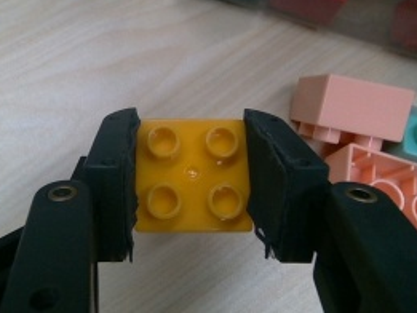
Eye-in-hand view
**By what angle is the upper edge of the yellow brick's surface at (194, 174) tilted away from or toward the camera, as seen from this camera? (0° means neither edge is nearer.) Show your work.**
Normal (right, down, forward): (0.15, -0.19, -0.97)
Result: 8° away.

